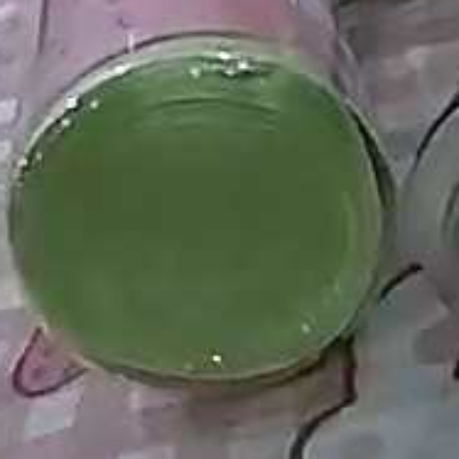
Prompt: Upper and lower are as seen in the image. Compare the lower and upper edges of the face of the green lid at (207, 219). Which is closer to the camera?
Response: Upper

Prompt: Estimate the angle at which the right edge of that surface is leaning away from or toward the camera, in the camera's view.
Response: 4 degrees away

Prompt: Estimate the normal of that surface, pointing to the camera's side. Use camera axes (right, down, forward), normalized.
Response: x=0.07, y=0.44, z=-0.89

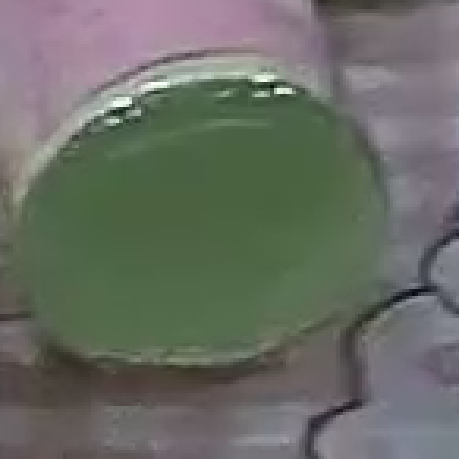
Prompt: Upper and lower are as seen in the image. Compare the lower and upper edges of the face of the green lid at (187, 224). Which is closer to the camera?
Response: Upper

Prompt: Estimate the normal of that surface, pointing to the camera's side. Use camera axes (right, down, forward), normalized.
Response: x=0.17, y=0.52, z=-0.84

